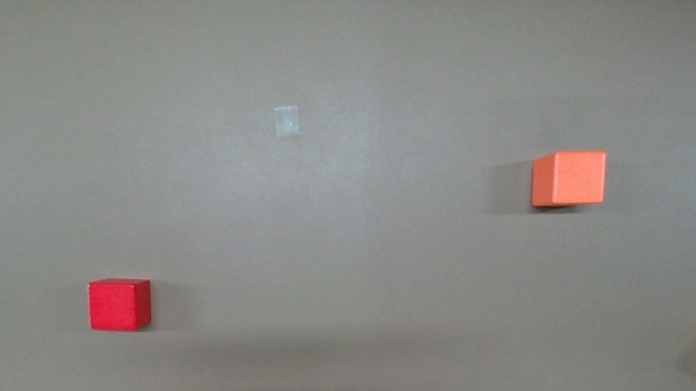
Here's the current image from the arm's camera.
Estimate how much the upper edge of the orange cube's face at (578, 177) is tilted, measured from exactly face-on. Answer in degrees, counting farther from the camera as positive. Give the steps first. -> Normal (right, down, forward): [0.06, -0.07, -1.00]
Result: 5
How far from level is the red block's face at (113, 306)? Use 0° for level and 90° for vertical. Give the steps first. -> Normal (right, down, forward): [0.06, -0.12, -0.99]
Up: [0.08, -0.08, -0.99]
Result: 2 degrees
